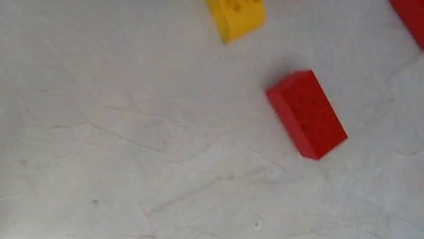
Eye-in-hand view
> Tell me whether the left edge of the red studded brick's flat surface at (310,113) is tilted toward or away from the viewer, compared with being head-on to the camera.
toward
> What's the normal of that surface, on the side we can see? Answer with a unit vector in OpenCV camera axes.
(0.36, 0.08, -0.93)
